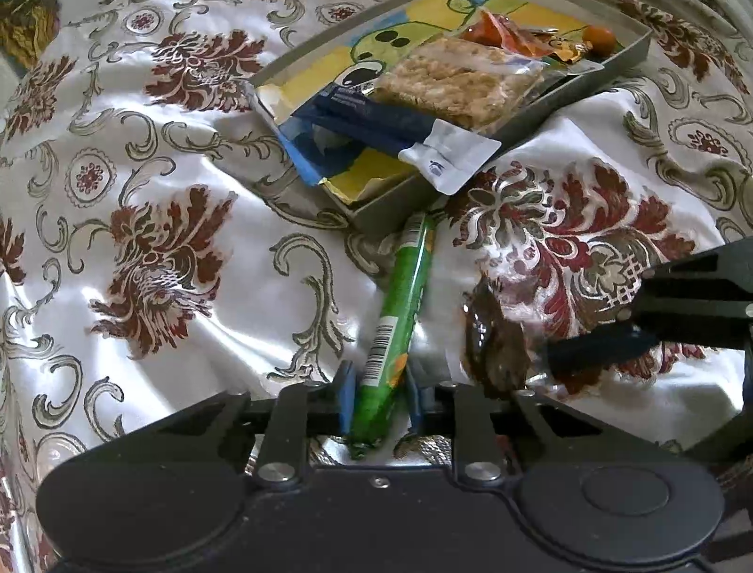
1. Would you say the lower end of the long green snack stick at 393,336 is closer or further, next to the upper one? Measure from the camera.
closer
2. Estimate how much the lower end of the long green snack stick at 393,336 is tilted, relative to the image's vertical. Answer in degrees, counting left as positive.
15
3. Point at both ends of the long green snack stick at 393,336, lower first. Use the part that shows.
359,459 and 425,213
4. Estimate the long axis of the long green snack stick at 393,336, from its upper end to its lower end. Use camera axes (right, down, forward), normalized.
x=-0.25, y=0.79, z=-0.56
